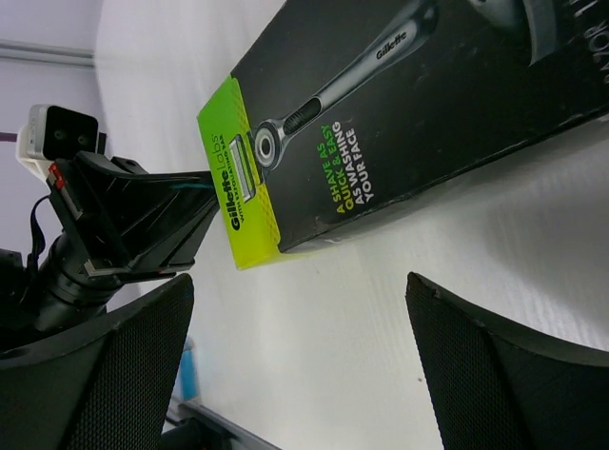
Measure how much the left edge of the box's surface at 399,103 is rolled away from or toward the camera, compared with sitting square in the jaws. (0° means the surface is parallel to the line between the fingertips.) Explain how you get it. Normal (right, down, forward): [-0.78, 0.13, -0.61]
Line between the fingertips: [1.00, -0.01, 0.01]
Result: 52 degrees away from the camera
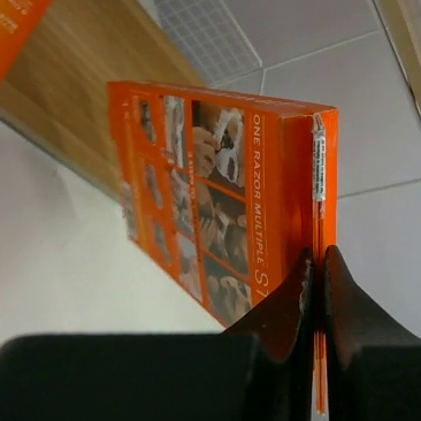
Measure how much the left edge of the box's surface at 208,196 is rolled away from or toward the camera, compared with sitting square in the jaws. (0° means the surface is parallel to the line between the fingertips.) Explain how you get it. Normal (right, down, forward): [-0.85, 0.22, -0.47]
Line between the fingertips: [0.97, 0.00, -0.24]
Result: 46 degrees away from the camera
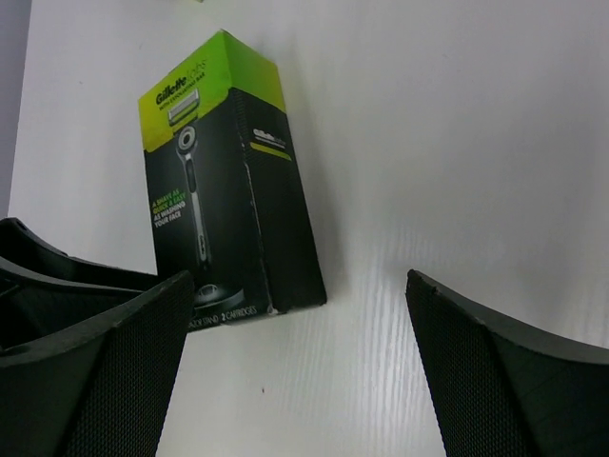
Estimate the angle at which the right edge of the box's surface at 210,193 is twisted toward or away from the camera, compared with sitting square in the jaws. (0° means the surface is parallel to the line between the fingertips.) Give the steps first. Normal (right, down, forward): [-0.57, -0.08, -0.82]
Line between the fingertips: [1.00, -0.01, 0.01]
Result: 35 degrees toward the camera
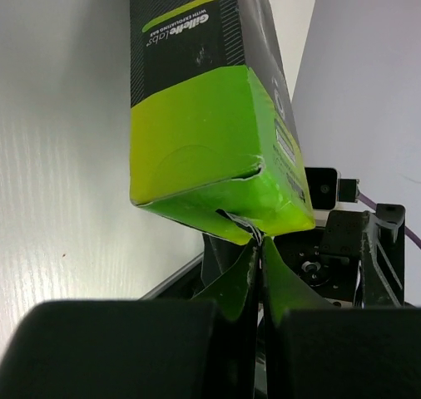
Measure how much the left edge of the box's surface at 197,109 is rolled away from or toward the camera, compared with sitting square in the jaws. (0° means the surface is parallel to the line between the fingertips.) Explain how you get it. Normal (right, down, forward): [-0.37, -0.31, -0.88]
Line between the fingertips: [0.99, -0.01, -0.16]
Result: 13 degrees away from the camera
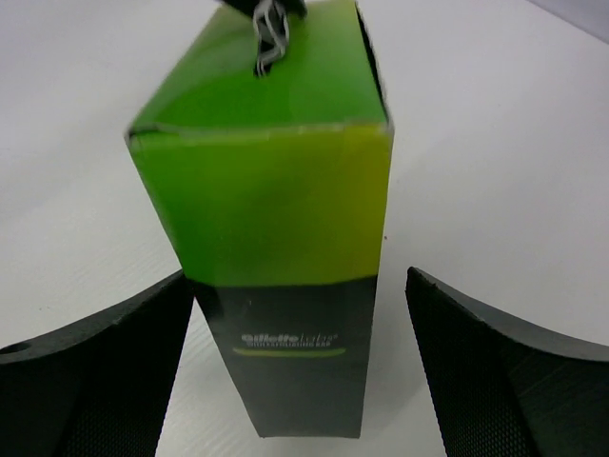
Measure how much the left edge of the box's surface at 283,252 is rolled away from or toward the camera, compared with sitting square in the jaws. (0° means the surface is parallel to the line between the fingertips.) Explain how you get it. Normal (right, down, forward): [-0.02, 0.69, -0.72]
Line between the fingertips: [1.00, -0.01, 0.01]
Result: 2 degrees away from the camera
